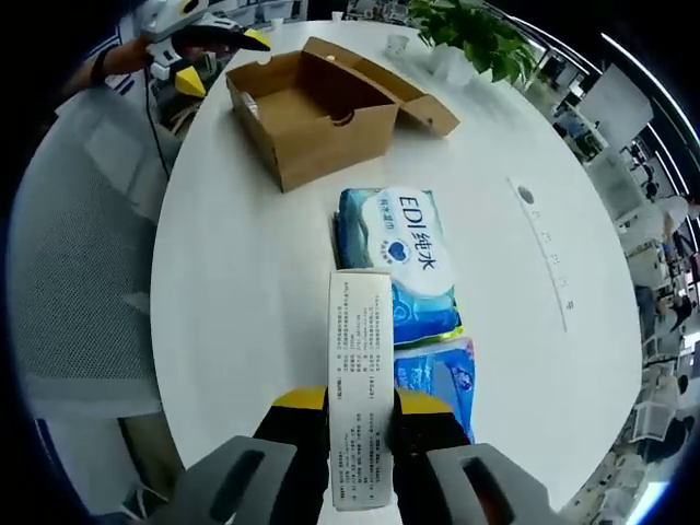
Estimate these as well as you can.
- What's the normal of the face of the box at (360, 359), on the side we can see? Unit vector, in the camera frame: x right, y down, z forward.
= (0.04, -0.38, -0.92)
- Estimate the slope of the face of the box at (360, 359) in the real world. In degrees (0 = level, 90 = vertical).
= 3 degrees
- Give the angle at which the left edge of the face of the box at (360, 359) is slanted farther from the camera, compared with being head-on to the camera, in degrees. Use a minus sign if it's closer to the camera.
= -4
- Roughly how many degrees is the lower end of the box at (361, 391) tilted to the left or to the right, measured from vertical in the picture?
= right by 1 degree
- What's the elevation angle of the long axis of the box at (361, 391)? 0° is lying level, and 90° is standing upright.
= 1 degree
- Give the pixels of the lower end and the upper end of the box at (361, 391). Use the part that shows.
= (362, 509) and (360, 270)
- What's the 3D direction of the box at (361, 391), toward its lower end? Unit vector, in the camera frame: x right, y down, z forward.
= (-0.01, 0.93, -0.36)
